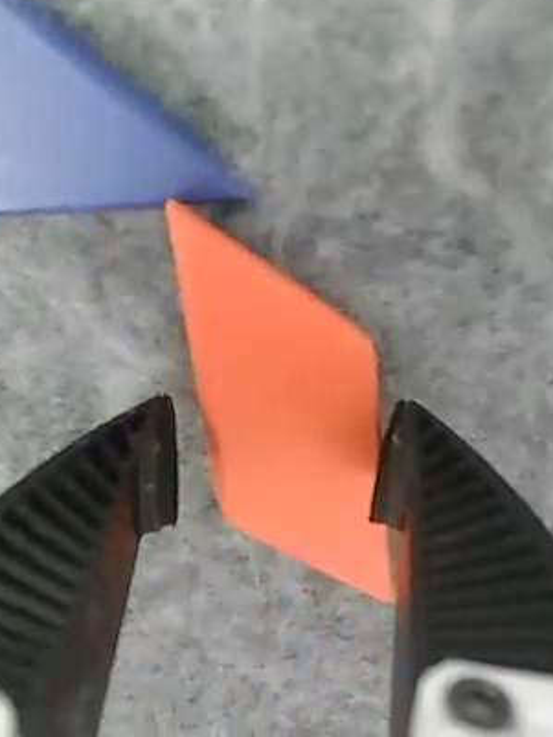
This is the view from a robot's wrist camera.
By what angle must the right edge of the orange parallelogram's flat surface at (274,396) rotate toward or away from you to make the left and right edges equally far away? Turn it toward me by 5 degrees
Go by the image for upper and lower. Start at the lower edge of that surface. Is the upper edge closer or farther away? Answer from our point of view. Closer
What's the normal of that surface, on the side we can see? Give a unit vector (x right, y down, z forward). (0.08, 0.45, -0.89)
